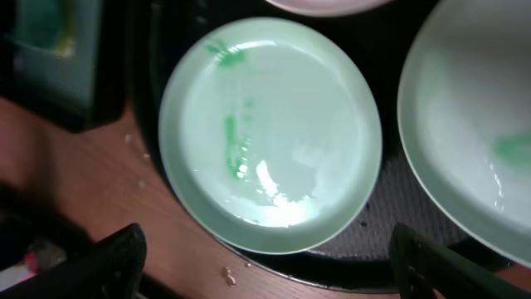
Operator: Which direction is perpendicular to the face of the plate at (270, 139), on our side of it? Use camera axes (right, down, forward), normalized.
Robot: x=-0.37, y=0.16, z=-0.92
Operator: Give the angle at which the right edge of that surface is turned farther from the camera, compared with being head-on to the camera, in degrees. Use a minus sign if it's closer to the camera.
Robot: -21
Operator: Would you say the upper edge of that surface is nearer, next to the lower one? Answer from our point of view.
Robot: Yes
